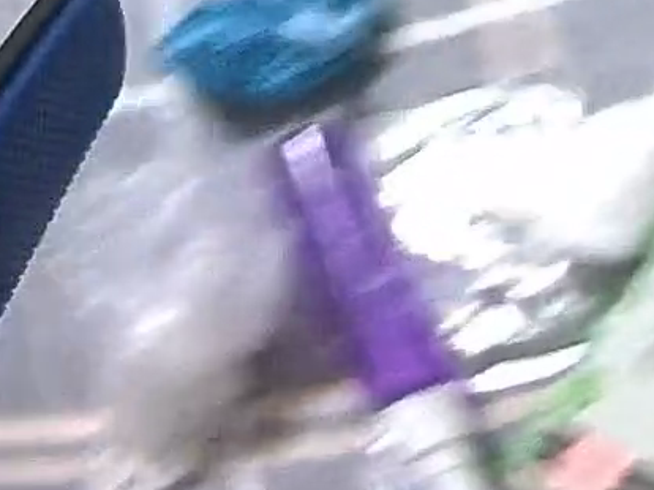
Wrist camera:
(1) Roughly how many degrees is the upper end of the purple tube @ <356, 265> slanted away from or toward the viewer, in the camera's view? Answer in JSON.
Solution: {"direction": "away", "degrees": 15}
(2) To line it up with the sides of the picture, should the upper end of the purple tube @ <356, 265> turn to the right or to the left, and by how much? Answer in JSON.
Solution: {"turn": "right", "degrees": 23}
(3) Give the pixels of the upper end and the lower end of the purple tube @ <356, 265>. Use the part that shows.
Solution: <301, 128> and <417, 399>
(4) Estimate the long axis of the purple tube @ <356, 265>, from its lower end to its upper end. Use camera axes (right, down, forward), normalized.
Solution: [-0.33, -0.90, 0.28]
